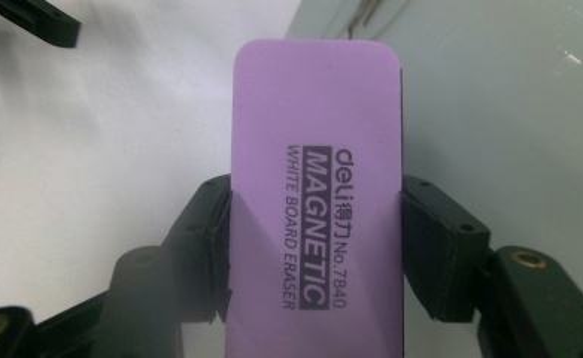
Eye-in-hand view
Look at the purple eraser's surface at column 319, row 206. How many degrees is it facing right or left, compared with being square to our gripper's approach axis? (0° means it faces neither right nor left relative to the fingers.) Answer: 2° left.
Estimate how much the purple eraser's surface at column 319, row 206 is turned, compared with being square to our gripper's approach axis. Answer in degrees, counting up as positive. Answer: 23
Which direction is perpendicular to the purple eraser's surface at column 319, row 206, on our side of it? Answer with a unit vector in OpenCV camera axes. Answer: x=0.00, y=-0.10, z=-1.00
